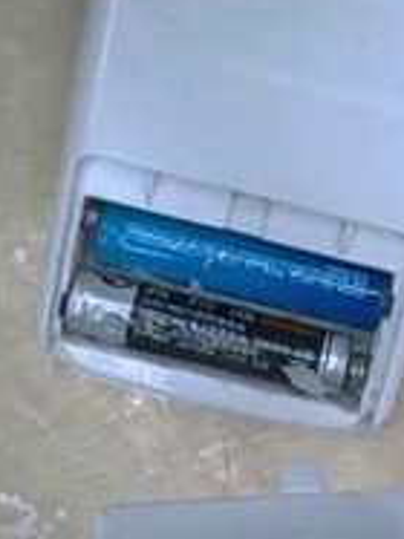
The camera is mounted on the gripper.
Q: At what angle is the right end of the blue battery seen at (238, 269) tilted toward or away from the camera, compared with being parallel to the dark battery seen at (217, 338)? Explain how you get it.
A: Ends: right (390, 307); left (82, 230)
Axis, left to right (right, down, forward): x=0.96, y=0.23, z=-0.15
Other ends: right (365, 375); left (65, 300)
Other axis, left to right: x=0.96, y=0.23, z=-0.16
Result: Away by 1°
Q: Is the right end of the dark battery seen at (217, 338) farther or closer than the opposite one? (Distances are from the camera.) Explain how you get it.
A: Ends: right (365, 375); left (65, 300)
Axis, left to right (right, down, forward): x=0.96, y=0.23, z=-0.16
Result: Closer
